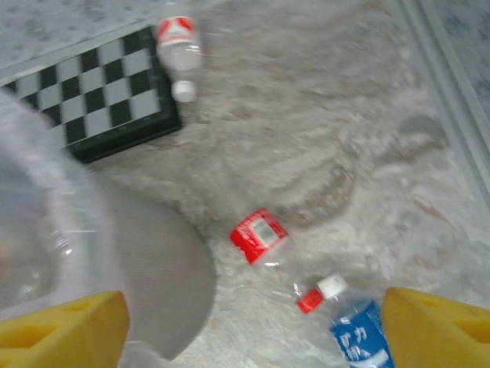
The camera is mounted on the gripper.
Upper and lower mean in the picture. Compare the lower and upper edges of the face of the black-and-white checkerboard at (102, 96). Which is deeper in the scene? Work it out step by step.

Normal (right, down, forward): [-0.21, -0.25, -0.94]
Result: the upper edge

